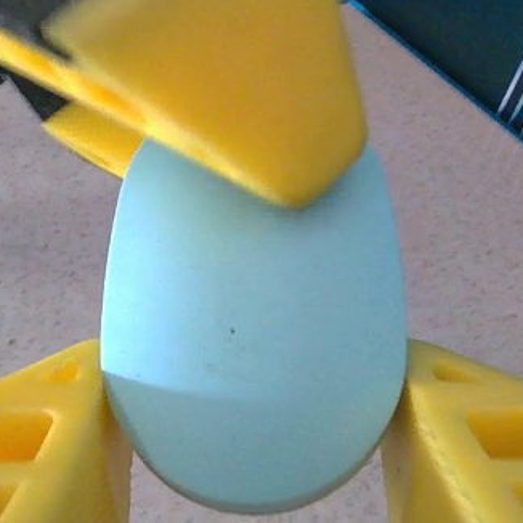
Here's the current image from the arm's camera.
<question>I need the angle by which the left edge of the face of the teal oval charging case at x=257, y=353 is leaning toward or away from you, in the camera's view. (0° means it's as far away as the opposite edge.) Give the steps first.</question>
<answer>Normal (right, down, forward): (0.01, -0.24, -0.97)
Result: 0 degrees</answer>
